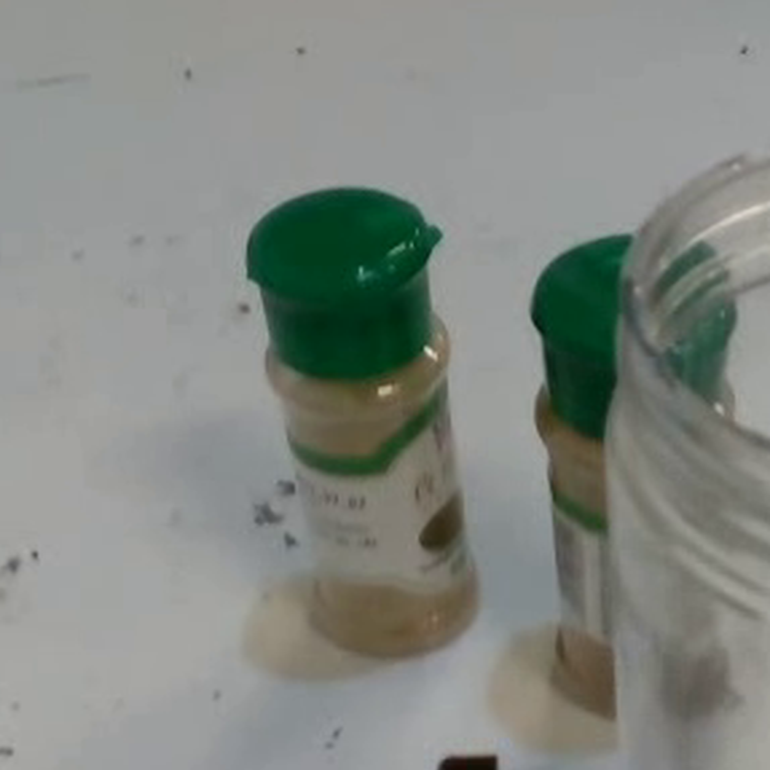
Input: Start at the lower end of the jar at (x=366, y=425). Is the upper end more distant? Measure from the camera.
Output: no
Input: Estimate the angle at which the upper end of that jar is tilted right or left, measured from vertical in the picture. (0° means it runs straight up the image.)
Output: 10° left
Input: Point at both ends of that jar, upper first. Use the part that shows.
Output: (x=326, y=190) and (x=405, y=654)
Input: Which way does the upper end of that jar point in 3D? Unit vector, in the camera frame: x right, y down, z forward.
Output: x=-0.13, y=-0.82, z=-0.56
